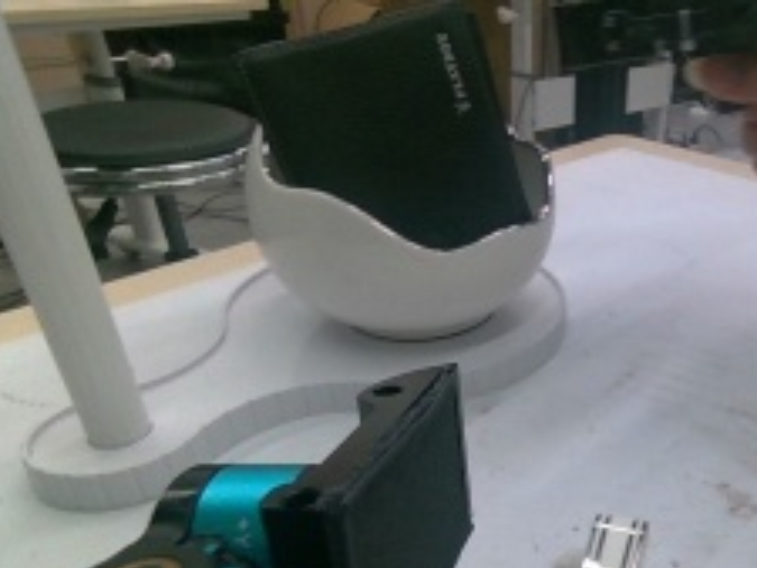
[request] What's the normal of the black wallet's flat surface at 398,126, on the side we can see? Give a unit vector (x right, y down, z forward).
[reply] (0.18, 0.13, -0.97)
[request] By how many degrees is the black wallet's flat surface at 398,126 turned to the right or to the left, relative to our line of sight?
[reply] right by 12 deg
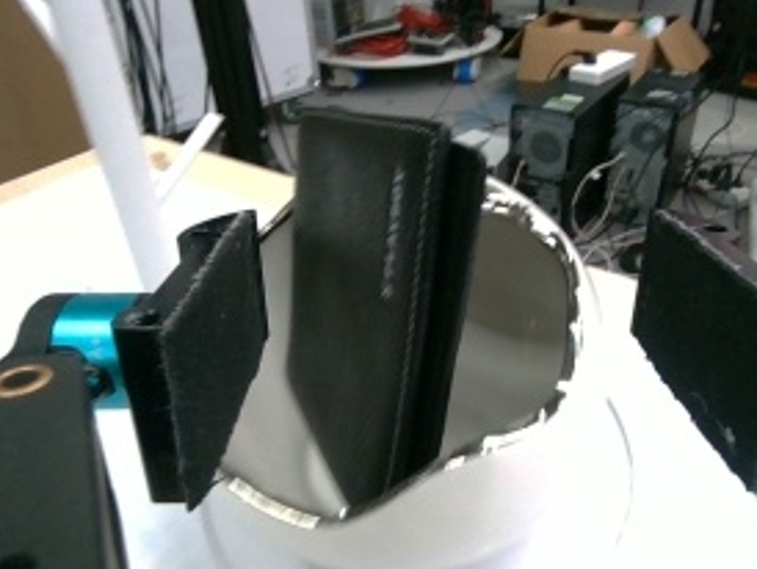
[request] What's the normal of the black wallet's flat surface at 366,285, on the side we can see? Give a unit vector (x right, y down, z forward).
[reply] (-0.90, 0.06, -0.44)
